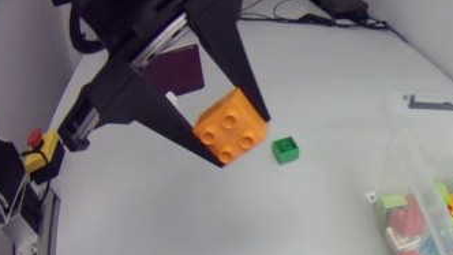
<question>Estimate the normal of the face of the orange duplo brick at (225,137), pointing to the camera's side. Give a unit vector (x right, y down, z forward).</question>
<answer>[-0.23, 0.37, -0.90]</answer>
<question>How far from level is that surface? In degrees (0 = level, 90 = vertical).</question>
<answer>73°</answer>
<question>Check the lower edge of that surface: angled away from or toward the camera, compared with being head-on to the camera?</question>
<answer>away</answer>
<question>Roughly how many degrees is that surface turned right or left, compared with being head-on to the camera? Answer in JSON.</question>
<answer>{"direction": "left", "degrees": 14}</answer>
